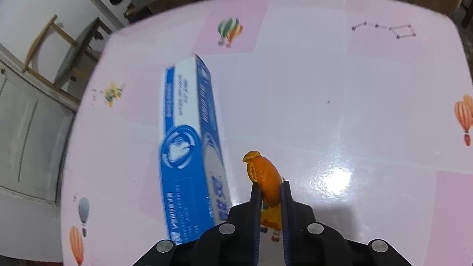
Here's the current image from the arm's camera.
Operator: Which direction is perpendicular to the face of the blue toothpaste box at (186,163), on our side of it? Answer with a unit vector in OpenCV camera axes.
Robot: (-0.35, -0.36, -0.87)
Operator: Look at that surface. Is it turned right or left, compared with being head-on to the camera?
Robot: Left
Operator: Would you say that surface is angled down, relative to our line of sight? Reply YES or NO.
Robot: NO
